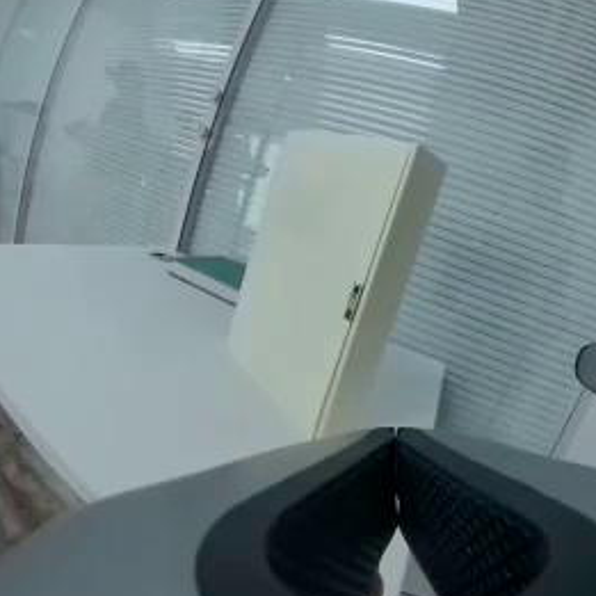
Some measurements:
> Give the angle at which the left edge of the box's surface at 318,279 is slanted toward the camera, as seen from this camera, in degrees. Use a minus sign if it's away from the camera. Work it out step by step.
Normal (right, down, forward): (-0.80, -0.07, -0.60)
Result: -50
